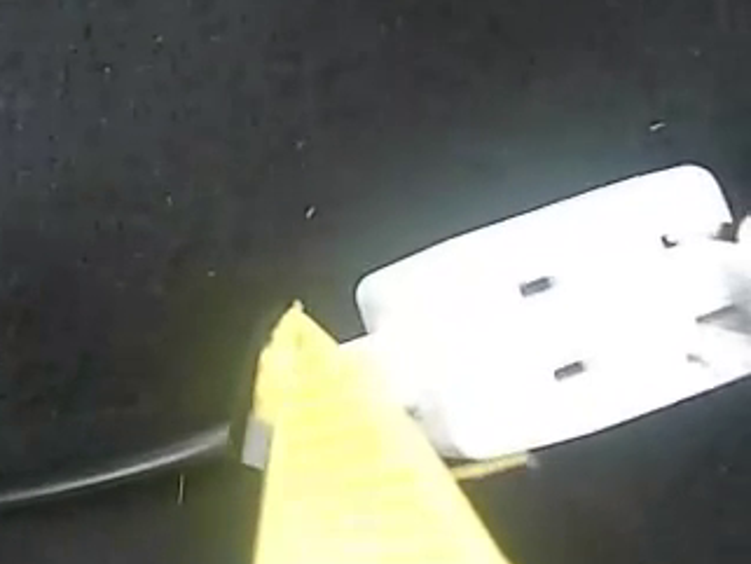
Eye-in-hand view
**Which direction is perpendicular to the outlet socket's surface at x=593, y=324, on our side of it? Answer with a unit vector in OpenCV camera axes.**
[0.31, -0.12, -0.94]

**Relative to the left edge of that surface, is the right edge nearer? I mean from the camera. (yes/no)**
no

